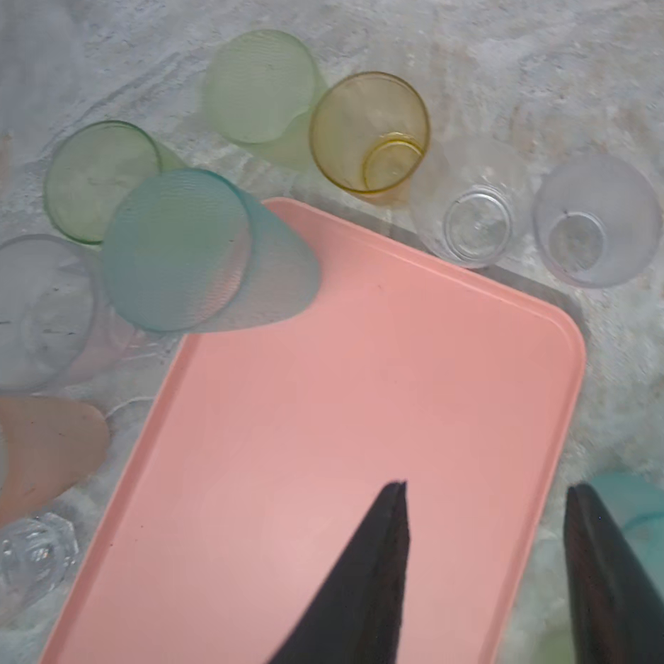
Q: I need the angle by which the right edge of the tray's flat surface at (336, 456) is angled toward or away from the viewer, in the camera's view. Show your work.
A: Normal (right, down, forward): [-0.34, -0.02, -0.94]
Result: 19 degrees toward
